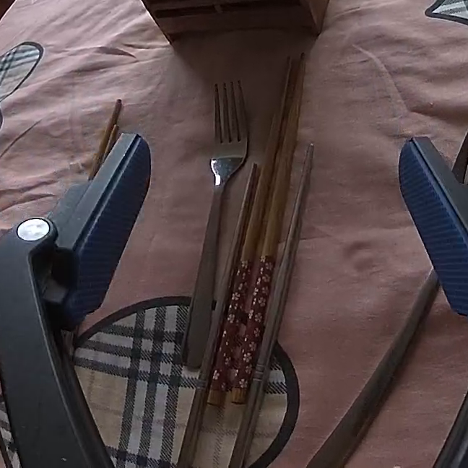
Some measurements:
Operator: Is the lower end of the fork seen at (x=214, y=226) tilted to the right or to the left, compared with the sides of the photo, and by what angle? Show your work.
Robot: Ends: lower (x=190, y=367); upper (x=240, y=81)
Result: Left by 10°.
